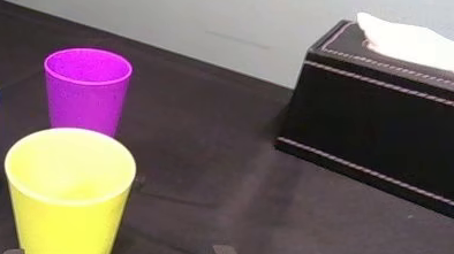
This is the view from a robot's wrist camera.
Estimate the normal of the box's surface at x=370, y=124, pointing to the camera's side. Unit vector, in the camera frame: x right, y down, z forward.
x=-0.39, y=0.38, z=-0.84
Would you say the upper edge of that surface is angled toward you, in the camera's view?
yes
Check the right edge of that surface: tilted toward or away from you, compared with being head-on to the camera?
toward
